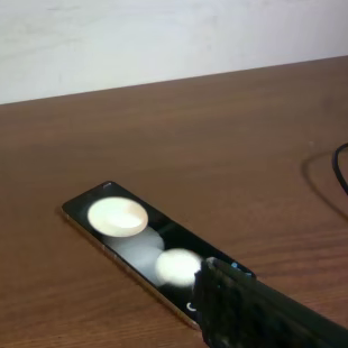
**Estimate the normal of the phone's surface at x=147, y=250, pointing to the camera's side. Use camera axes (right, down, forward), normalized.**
(0.10, -0.81, -0.58)

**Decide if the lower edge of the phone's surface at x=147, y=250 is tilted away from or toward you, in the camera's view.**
toward

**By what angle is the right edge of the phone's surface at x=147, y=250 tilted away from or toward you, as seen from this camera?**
6° away

